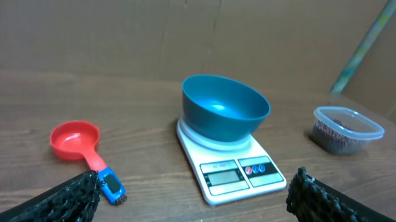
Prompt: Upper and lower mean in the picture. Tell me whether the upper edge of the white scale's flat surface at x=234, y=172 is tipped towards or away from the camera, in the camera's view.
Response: away

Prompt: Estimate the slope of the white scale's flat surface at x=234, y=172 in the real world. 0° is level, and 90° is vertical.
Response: 7 degrees

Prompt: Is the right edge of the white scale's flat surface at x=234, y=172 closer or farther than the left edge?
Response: farther

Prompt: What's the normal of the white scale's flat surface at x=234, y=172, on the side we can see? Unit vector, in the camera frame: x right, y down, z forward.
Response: (0.26, -0.77, -0.58)

